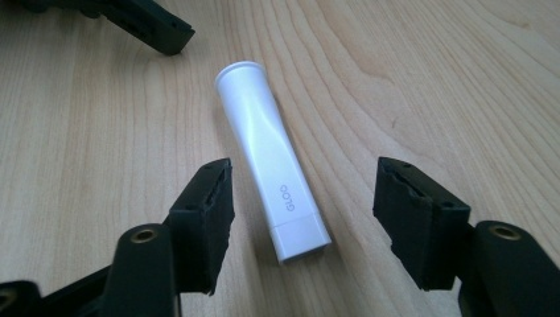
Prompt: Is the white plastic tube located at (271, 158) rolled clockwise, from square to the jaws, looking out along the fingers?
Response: No

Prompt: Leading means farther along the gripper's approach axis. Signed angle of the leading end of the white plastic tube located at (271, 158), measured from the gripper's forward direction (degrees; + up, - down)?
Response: 47

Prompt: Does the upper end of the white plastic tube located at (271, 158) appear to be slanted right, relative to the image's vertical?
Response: No

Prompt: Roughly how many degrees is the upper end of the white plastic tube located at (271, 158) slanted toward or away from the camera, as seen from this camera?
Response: Away from the camera by 27 deg

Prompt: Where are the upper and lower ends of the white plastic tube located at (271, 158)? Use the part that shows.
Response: (233, 64) and (309, 252)

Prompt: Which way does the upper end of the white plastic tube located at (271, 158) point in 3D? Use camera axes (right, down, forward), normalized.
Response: x=-0.35, y=-0.85, z=0.40

